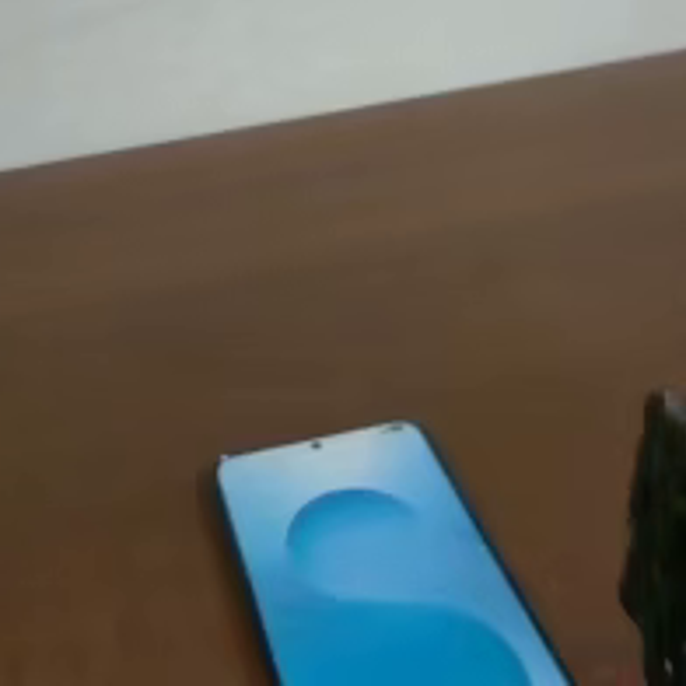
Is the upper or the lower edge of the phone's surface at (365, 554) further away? The upper edge.
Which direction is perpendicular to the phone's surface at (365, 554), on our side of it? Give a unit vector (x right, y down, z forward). x=-0.05, y=-0.81, z=-0.59
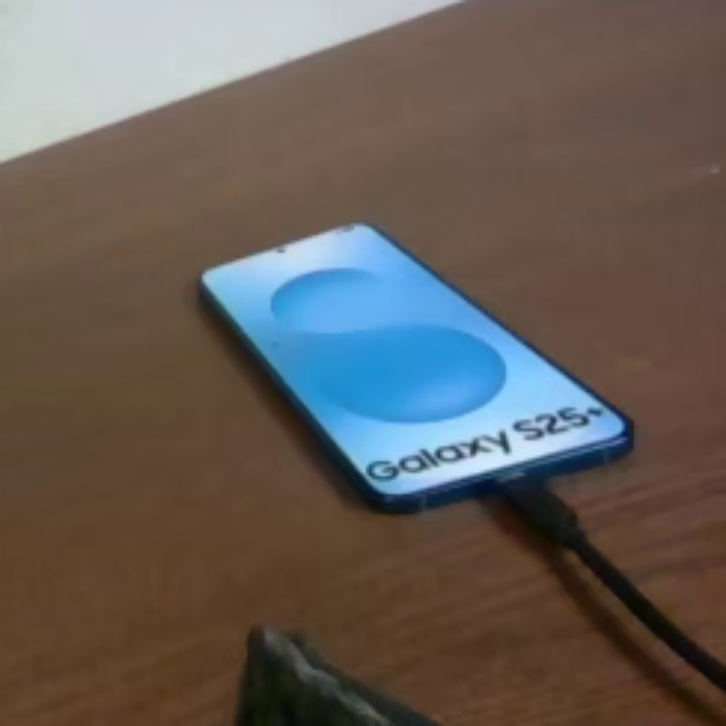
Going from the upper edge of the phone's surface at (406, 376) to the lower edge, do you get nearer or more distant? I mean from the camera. Nearer.
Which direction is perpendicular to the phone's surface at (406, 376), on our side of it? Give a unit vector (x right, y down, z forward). x=-0.06, y=-0.79, z=-0.61
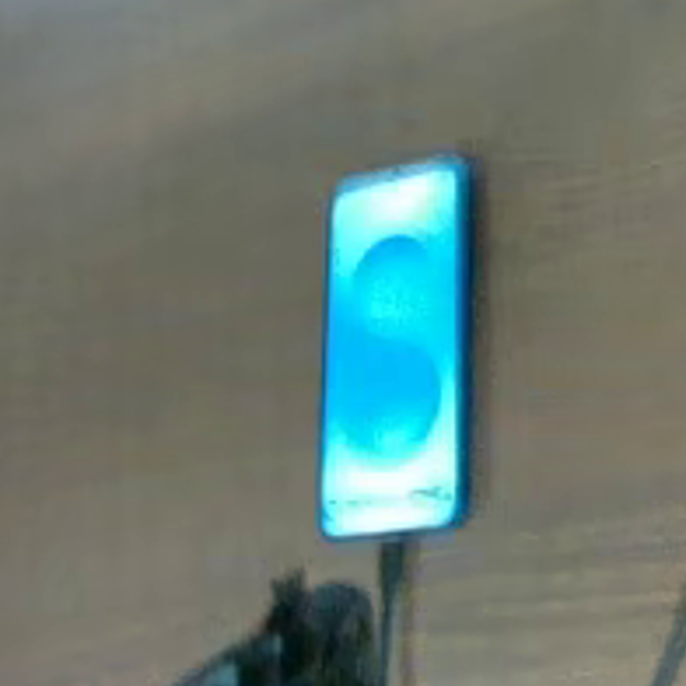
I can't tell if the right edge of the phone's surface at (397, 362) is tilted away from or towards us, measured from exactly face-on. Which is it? Towards us.
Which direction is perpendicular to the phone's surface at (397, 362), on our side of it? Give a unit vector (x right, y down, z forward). x=-0.67, y=-0.17, z=-0.73
